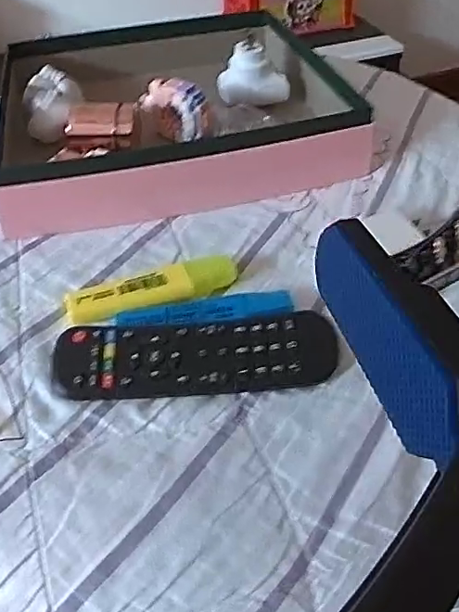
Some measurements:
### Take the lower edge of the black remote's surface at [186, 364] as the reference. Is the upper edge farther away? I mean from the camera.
yep

